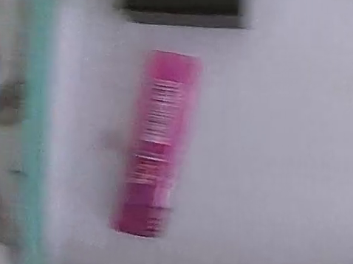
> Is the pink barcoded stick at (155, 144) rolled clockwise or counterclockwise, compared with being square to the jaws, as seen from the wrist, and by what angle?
CW by 15 degrees
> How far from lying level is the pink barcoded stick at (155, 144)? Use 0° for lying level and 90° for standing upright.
1 degree
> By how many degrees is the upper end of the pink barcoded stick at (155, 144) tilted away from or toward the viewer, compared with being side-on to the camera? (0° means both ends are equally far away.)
toward by 6 degrees
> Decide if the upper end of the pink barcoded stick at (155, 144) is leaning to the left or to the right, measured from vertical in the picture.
right
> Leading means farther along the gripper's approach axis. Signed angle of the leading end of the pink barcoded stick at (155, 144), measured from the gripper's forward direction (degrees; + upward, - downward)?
52
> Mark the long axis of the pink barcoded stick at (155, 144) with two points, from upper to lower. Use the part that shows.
(175, 52) and (135, 235)
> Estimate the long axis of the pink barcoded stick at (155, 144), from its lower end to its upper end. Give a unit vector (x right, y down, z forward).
x=0.20, y=-0.98, z=-0.06
